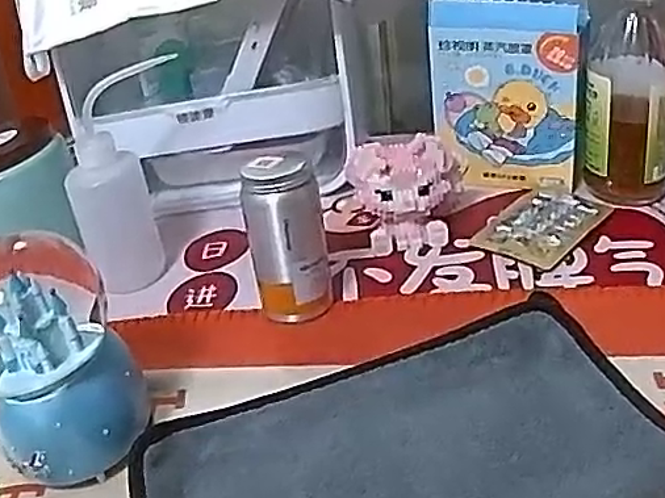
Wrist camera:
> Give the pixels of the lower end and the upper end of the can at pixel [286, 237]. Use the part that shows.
[300, 321] and [274, 153]
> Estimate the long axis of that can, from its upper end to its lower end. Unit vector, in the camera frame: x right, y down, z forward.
x=0.13, y=0.91, z=0.40
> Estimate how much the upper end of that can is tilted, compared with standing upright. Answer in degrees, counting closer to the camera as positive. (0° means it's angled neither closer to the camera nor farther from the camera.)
-8
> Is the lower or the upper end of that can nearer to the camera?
upper
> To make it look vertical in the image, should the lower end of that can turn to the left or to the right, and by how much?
turn it left by 9°
